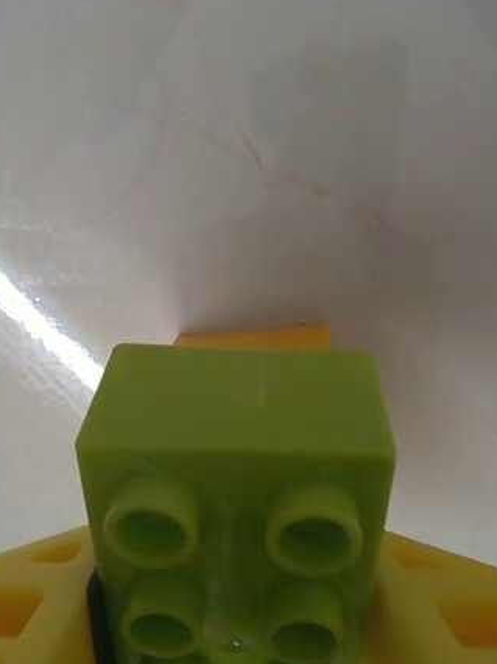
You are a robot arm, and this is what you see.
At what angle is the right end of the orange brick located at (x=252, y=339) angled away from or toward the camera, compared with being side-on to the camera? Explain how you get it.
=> Ends: right (x=331, y=337); left (x=173, y=341)
Axis, left to right (right, down, forward): (0.97, -0.03, -0.24)
Result: 14° toward
